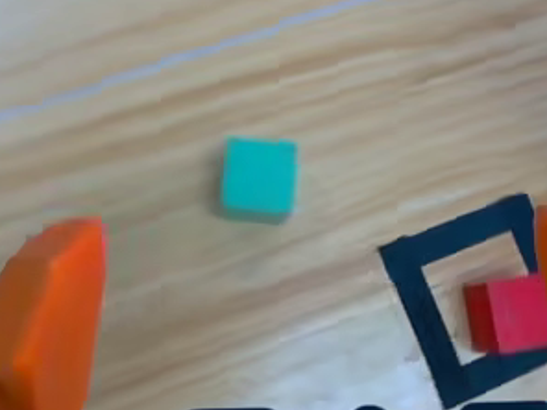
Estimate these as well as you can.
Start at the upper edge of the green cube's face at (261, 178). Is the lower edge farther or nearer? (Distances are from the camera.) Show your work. Normal (right, down, forward): (0.07, -0.21, -0.97)
Result: Nearer.
